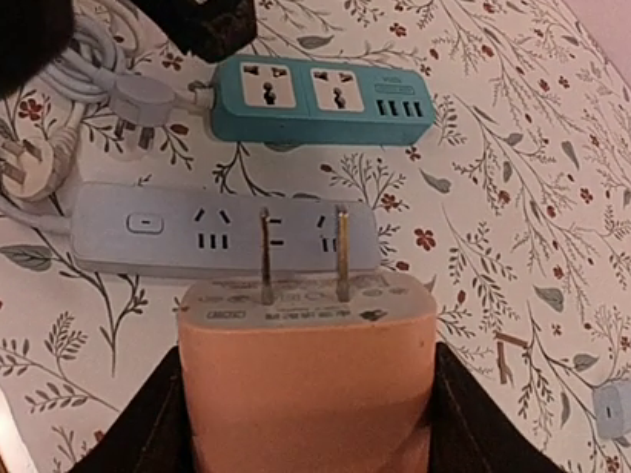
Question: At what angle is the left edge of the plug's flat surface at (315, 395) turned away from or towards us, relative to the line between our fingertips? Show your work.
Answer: Normal (right, down, forward): (0.09, 0.26, -0.96)
Line between the fingertips: (1.00, -0.02, 0.01)
Result: towards us by 4°

